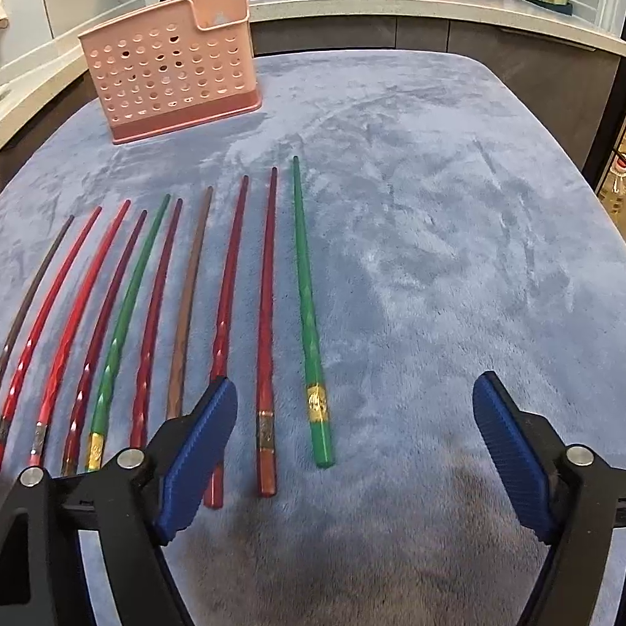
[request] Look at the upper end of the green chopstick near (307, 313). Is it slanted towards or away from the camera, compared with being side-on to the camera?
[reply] away
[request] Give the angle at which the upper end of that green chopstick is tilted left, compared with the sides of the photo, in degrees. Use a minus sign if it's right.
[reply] 6
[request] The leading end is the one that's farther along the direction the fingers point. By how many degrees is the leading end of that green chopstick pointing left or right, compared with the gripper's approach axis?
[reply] 11° left
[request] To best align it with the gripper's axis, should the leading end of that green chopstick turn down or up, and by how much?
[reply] turn it 36° down
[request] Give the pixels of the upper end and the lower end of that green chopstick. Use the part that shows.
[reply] (295, 156) and (325, 468)
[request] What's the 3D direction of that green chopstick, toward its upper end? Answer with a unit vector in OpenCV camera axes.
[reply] x=-0.09, y=-0.81, z=0.58
